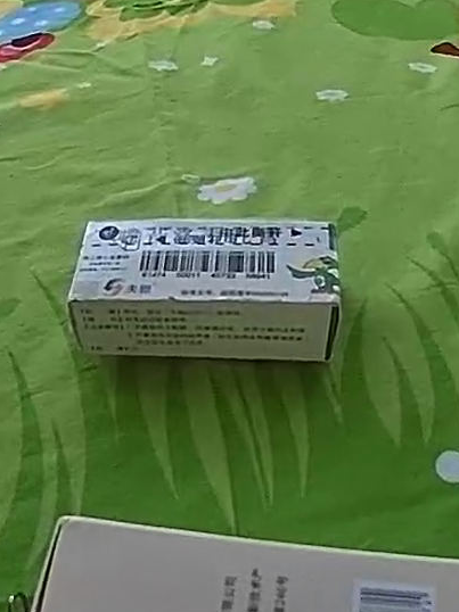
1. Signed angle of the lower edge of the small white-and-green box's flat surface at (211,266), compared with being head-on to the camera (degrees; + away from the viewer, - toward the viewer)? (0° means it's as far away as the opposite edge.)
-43
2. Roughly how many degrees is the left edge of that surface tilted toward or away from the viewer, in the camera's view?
Away by 3 deg
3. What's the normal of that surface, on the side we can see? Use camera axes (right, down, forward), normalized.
x=-0.02, y=-0.64, z=-0.76
